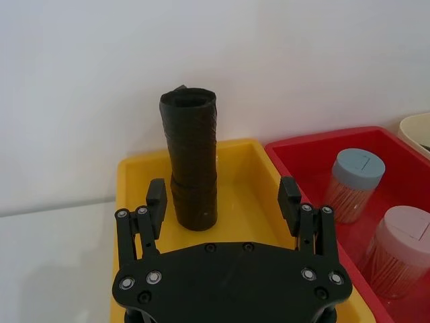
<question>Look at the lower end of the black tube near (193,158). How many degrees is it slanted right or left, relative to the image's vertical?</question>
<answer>3 degrees right</answer>
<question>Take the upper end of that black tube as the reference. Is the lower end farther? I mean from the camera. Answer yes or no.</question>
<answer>yes</answer>
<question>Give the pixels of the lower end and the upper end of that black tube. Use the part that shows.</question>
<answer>(197,230) and (188,86)</answer>
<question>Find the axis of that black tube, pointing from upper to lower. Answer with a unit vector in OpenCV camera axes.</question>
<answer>(0.00, 0.79, 0.62)</answer>
